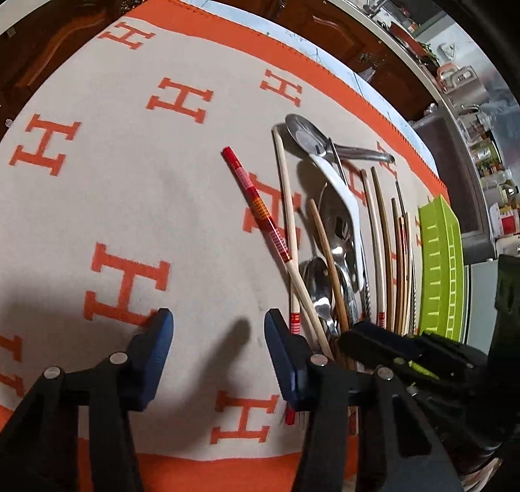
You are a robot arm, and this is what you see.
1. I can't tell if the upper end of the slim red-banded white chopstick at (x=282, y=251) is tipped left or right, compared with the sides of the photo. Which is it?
left
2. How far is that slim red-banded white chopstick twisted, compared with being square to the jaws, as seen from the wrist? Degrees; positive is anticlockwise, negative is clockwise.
29
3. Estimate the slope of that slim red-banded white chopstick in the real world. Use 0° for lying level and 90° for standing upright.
2°
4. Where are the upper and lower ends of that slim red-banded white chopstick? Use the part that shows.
(x=224, y=148) and (x=330, y=359)
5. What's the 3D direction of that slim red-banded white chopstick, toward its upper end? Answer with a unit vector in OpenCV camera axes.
x=-0.46, y=-0.89, z=-0.03
